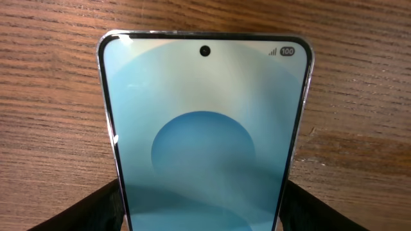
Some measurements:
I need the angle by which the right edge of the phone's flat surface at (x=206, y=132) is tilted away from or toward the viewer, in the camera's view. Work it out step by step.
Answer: Normal (right, down, forward): x=0.01, y=0.35, z=-0.94
Result: 1° away from the viewer
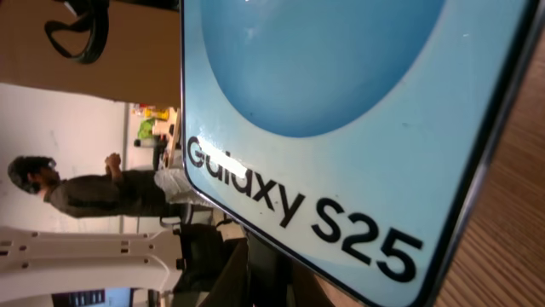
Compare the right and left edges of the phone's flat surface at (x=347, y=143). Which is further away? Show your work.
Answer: Normal (right, down, forward): x=-0.66, y=0.20, z=-0.73
Result: the left edge
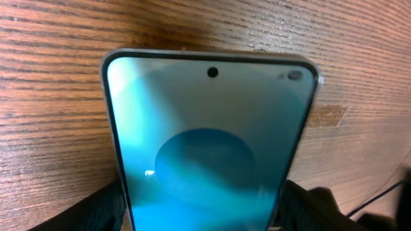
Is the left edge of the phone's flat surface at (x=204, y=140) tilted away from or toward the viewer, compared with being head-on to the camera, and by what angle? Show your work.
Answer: Normal (right, down, forward): x=0.05, y=0.48, z=-0.88
Result: 3° toward the viewer
